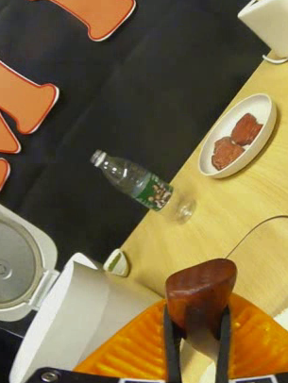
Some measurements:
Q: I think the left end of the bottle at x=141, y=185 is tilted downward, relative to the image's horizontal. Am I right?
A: no
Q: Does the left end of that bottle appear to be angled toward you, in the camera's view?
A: yes
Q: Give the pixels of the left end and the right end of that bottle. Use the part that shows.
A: x=93, y=154 and x=189, y=215
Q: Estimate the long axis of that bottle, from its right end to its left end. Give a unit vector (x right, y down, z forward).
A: x=-0.80, y=-0.57, z=-0.20
